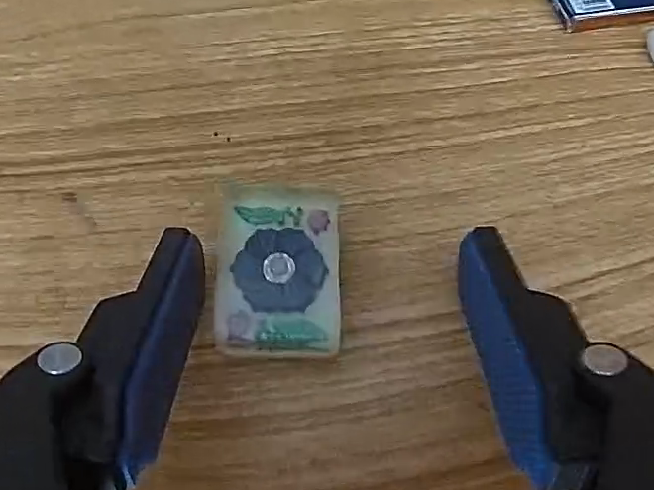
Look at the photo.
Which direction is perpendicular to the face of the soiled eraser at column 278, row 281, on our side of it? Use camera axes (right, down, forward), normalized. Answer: (0.10, -0.22, -0.97)
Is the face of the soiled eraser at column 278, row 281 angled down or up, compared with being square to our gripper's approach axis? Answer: Up
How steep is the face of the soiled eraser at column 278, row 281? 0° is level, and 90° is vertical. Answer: 10°
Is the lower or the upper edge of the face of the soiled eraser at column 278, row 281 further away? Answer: Upper
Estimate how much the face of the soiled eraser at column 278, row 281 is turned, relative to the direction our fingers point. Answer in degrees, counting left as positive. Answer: -8
